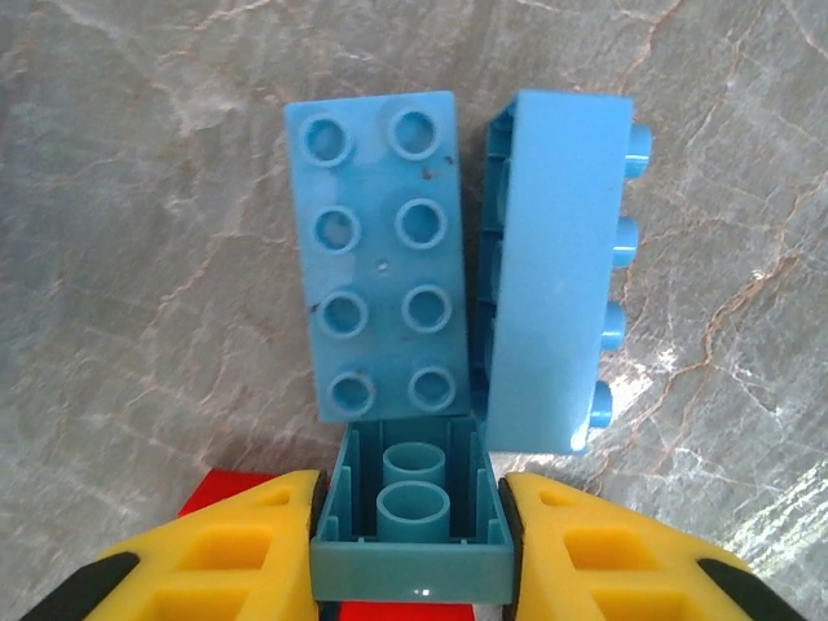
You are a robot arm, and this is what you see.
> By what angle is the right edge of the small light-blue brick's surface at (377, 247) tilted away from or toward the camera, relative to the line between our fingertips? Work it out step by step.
Normal (right, down, forward): [-0.01, 0.20, -0.98]
Line between the fingertips: [1.00, -0.02, -0.01]
Result: 0°
